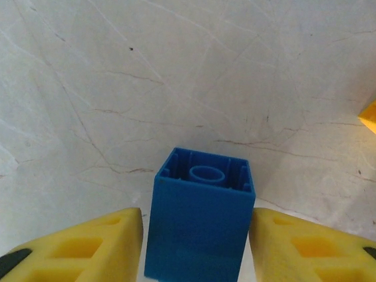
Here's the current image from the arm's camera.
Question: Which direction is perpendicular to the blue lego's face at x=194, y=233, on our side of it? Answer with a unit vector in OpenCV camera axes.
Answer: [-0.14, 0.22, -0.97]

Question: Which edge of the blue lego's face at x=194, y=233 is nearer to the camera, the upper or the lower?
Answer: Upper

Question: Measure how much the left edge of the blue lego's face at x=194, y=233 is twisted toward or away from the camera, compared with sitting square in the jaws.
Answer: 7 deg away

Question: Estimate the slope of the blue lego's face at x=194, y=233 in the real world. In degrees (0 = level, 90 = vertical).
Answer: 3 deg

